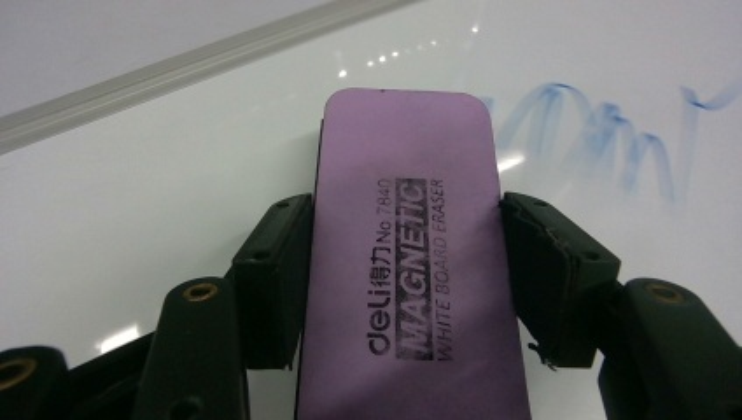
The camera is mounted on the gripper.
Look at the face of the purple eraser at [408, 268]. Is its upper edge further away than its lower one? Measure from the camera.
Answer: yes
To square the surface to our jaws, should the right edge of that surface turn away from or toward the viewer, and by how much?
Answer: turn it 2° toward the viewer
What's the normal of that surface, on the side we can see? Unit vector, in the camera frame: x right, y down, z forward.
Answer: (0.03, -0.44, -0.90)
